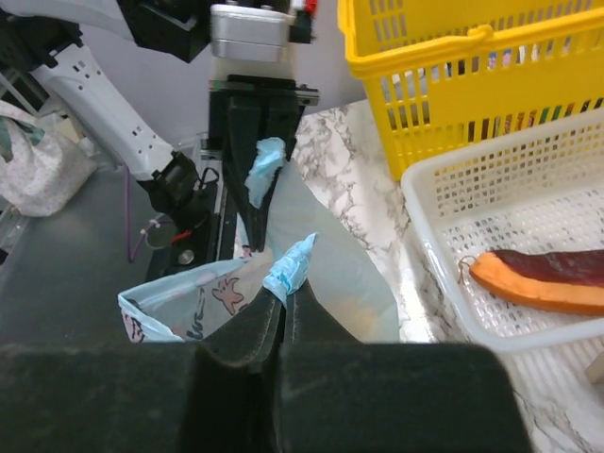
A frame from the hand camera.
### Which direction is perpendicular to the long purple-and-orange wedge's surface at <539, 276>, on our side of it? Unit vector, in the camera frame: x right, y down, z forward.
x=-0.21, y=-0.71, z=-0.67

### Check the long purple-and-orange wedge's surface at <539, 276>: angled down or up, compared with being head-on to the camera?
up

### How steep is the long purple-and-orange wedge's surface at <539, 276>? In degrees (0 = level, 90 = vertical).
8°

